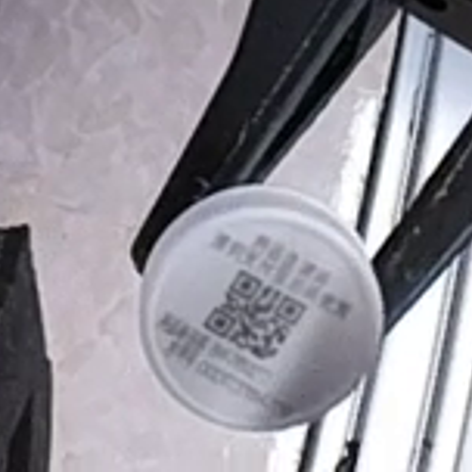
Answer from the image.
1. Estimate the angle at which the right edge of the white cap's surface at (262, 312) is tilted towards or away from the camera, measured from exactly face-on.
2 degrees towards
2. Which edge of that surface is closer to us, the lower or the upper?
upper
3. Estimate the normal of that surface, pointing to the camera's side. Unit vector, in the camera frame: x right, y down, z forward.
(-0.06, 0.17, -0.98)
